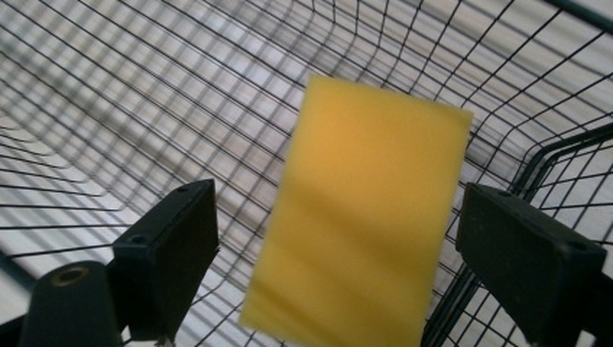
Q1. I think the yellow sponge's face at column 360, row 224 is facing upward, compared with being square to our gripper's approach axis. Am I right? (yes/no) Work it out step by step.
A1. Normal (right, down, forward): [-0.08, -0.15, -0.99]
Fingers: [-0.01, -0.31, 0.95]
Result: Yes.

